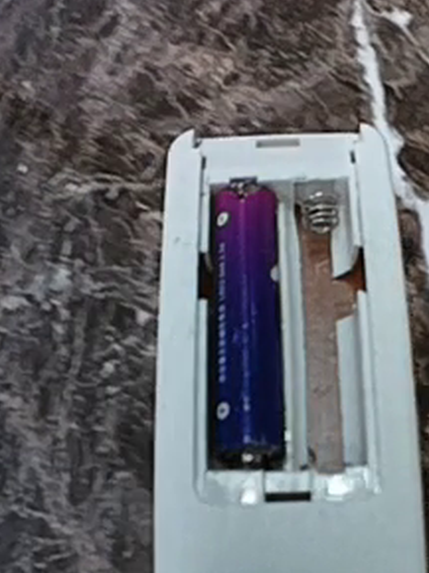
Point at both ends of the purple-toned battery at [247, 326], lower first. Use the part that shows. [247, 467] and [247, 184]
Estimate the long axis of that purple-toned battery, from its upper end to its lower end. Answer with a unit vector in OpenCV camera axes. x=-0.02, y=0.88, z=-0.48
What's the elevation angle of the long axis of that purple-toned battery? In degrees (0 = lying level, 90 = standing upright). 4°
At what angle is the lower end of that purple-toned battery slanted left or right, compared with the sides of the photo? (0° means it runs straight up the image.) 0°
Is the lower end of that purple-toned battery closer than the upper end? yes
